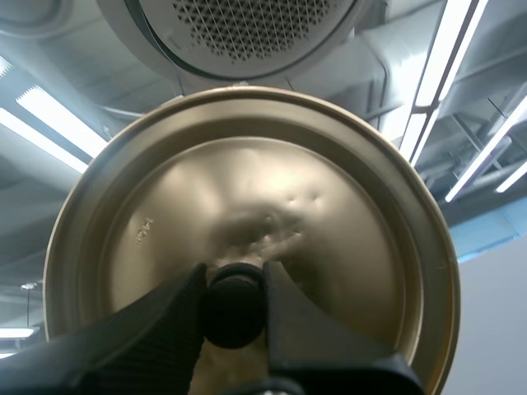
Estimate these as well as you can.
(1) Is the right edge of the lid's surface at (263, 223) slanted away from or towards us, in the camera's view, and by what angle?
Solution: towards by 5 degrees
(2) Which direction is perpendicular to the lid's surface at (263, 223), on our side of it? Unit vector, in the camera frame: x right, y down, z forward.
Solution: (-0.09, -0.01, -1.00)
